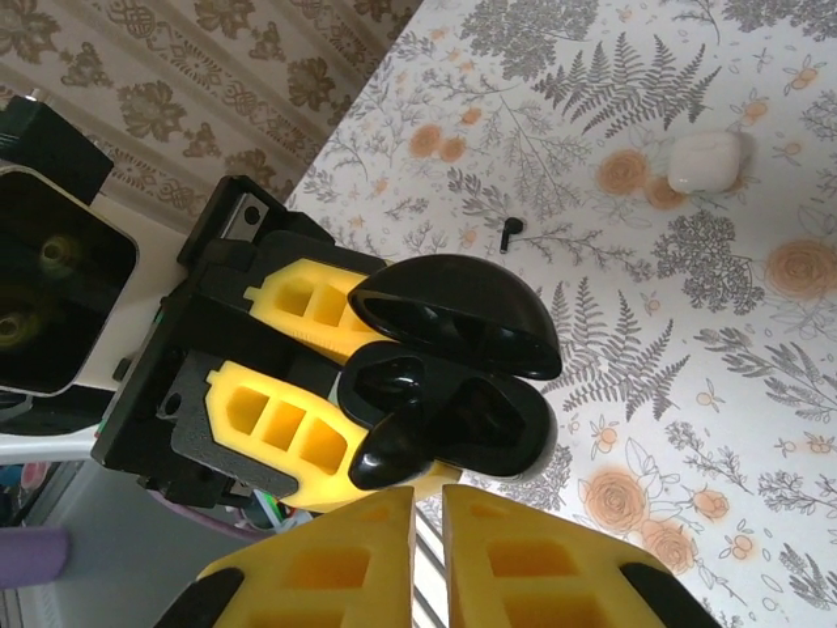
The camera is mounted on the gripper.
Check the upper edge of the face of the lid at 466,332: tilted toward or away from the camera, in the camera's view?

Toward the camera

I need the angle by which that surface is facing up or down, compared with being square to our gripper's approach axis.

34° down

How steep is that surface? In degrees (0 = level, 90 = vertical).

70°

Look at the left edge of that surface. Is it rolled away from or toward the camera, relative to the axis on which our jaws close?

Away from the camera

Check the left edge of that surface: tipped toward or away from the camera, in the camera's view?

Away from the camera

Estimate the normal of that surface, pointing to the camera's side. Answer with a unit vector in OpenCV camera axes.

(-0.35, 0.80, -0.48)

